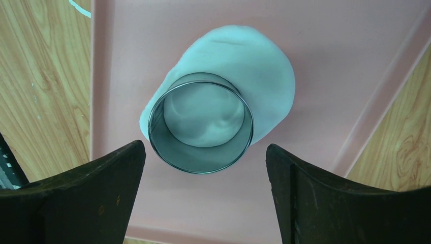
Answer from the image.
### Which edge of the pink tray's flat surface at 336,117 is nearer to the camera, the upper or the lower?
The upper edge.

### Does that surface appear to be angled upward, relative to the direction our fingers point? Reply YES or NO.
YES

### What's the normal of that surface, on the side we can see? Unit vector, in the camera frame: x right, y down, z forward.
x=0.01, y=0.43, z=-0.90

